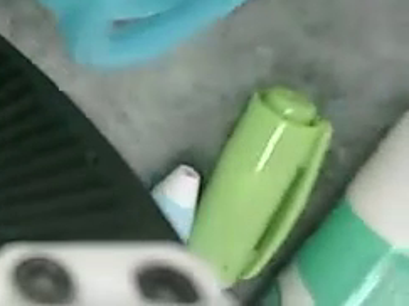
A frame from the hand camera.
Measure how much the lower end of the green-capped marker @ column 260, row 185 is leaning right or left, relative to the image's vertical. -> left by 27°
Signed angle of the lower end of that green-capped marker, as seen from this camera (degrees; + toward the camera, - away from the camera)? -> -28
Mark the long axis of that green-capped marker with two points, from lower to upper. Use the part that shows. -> column 214, row 275 and column 304, row 95
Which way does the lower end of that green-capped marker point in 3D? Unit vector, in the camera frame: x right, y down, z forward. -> [-0.39, 0.79, 0.47]
